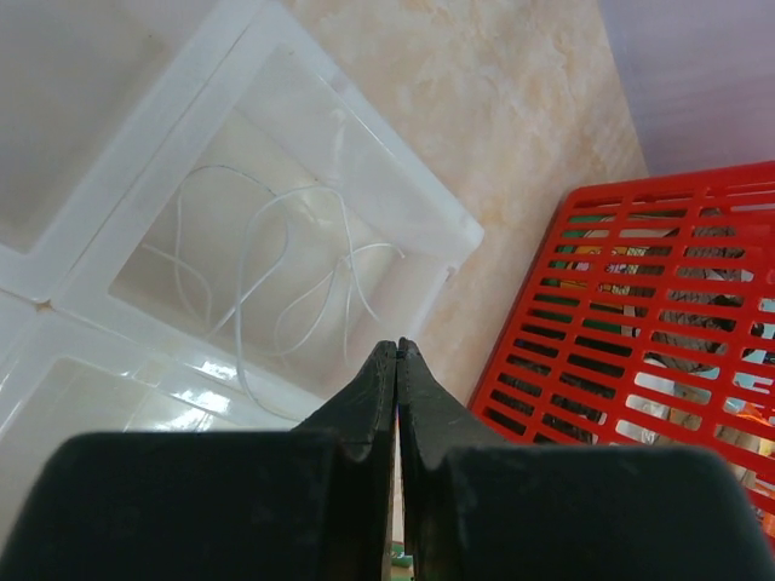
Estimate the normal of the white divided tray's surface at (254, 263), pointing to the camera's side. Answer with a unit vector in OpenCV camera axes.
x=0.60, y=0.17, z=-0.79

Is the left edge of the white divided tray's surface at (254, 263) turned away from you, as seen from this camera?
No

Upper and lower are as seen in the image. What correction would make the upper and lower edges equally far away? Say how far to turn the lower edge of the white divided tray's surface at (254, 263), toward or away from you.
Turn it 7 deg toward me

